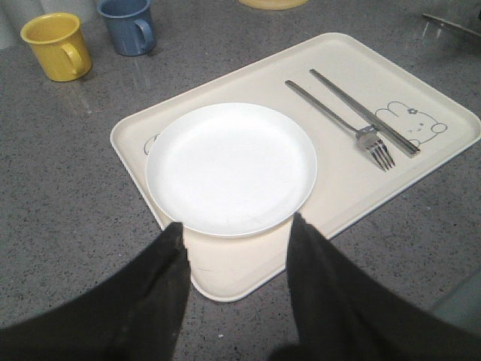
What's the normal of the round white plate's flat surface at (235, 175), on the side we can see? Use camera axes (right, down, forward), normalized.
(-0.05, -0.60, -0.80)
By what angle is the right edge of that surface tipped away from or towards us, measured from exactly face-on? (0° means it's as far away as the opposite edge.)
Towards us by 5 degrees.
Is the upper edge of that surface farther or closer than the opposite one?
Farther.
